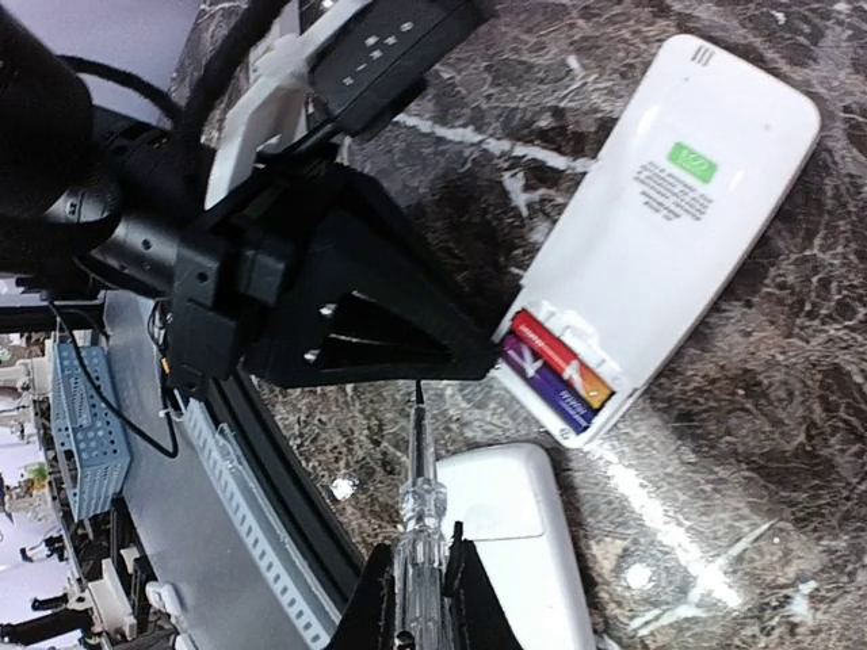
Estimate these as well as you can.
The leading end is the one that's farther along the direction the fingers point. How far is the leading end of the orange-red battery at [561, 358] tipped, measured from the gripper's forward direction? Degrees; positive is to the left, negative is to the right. 41
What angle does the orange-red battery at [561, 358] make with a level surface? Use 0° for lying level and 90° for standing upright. 0 degrees
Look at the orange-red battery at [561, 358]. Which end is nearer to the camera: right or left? right
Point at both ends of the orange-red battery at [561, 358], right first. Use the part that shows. [605, 401] and [515, 316]
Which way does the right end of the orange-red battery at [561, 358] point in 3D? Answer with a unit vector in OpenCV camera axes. (0.62, 0.64, -0.46)
